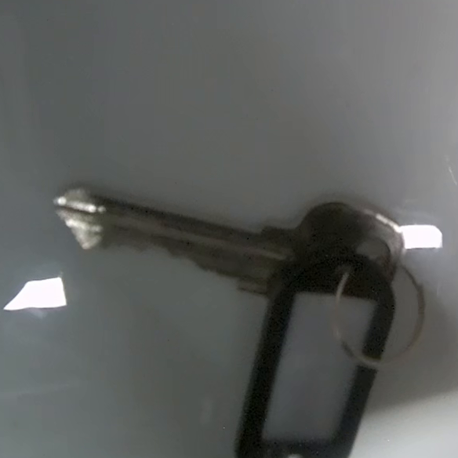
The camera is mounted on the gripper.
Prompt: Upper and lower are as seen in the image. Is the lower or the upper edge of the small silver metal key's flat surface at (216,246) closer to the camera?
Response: upper

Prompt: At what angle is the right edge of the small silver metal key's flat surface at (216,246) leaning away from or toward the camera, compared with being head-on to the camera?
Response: toward by 2°

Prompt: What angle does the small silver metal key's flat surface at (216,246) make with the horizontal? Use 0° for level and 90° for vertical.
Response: 0°

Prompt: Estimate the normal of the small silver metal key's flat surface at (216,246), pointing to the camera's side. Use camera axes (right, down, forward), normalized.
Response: (-0.02, 0.43, -0.90)

